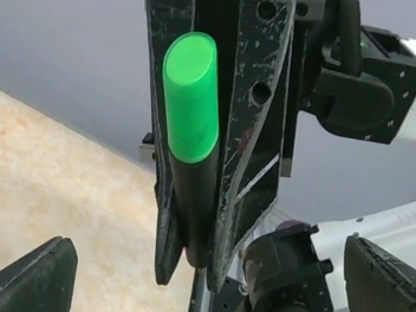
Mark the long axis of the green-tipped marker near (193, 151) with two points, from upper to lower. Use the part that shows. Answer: (187, 32) and (199, 267)
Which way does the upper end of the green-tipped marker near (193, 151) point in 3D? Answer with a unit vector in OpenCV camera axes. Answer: x=-0.02, y=-0.75, z=-0.67
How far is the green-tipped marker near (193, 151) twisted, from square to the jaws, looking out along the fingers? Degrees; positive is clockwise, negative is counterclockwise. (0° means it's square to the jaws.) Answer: -1
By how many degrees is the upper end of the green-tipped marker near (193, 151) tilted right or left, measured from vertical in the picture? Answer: 3° left.
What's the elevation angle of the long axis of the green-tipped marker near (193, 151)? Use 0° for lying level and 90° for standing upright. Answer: 57°.
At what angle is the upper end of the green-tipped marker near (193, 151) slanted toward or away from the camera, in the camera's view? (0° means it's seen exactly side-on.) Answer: 44° toward.
